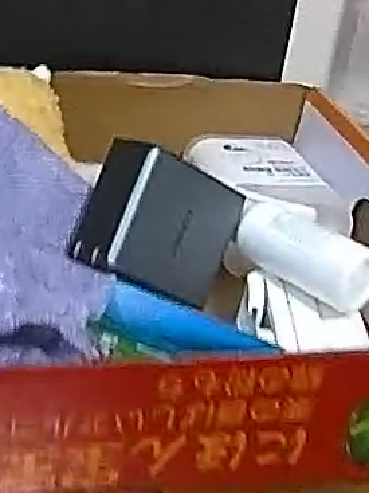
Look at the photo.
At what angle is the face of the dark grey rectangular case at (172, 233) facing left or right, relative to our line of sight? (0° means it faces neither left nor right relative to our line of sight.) 38 degrees right
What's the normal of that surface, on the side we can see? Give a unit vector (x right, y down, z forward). x=0.62, y=0.14, z=-0.77
